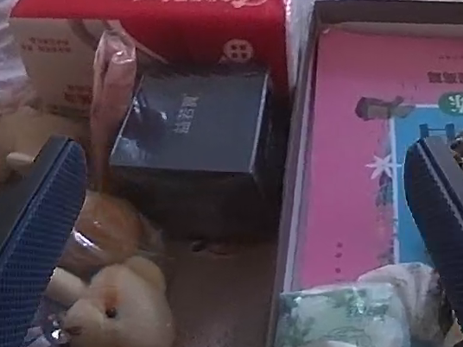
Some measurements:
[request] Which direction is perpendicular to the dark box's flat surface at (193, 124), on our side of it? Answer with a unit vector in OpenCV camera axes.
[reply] (-0.18, -0.57, -0.80)
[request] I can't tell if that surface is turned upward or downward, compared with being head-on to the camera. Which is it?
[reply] up
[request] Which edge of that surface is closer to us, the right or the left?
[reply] right
